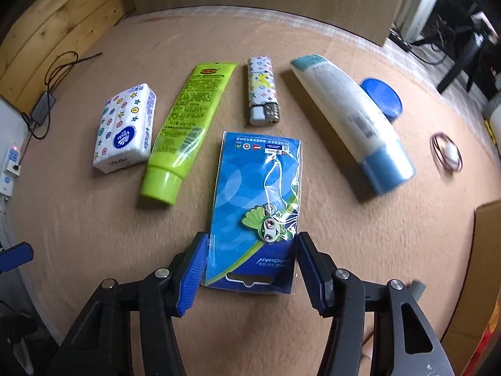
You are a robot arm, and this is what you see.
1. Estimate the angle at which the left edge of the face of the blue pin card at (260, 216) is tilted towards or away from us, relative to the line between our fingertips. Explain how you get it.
Normal (right, down, forward): (-0.03, -0.27, -0.96)
Line between the fingertips: (1.00, 0.00, 0.00)
Result: away by 2°
